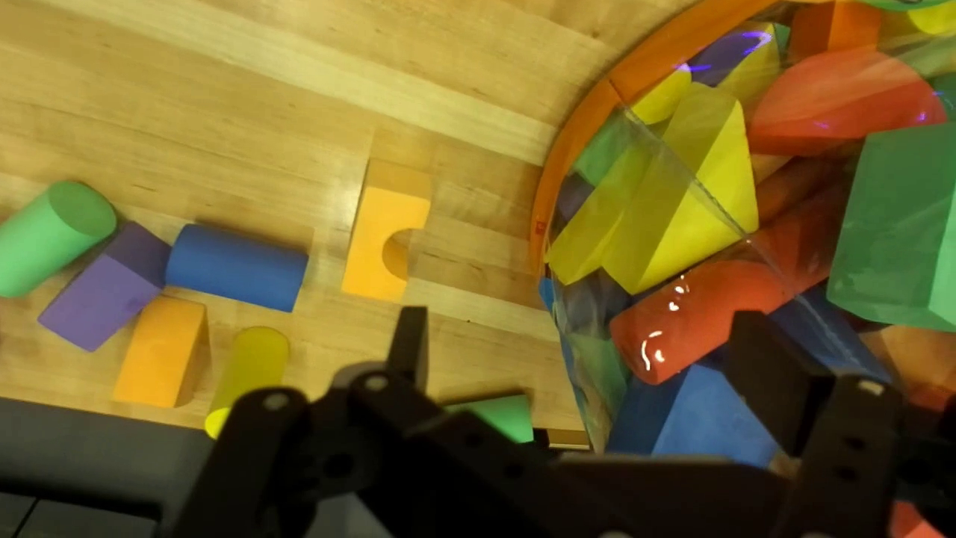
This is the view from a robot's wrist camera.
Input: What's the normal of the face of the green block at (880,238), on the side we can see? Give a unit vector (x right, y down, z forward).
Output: x=-0.85, y=-0.31, z=-0.43
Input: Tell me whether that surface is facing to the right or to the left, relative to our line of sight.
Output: Left.
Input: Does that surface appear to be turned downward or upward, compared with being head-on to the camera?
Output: Up.
